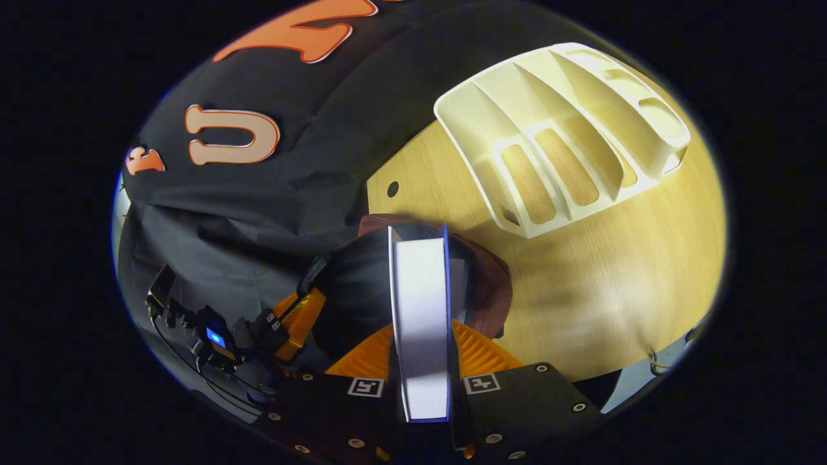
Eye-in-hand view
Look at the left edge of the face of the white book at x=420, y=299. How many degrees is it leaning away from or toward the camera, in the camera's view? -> 5° away from the camera.
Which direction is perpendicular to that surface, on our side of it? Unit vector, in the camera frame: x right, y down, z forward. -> [-0.12, -0.14, -0.98]
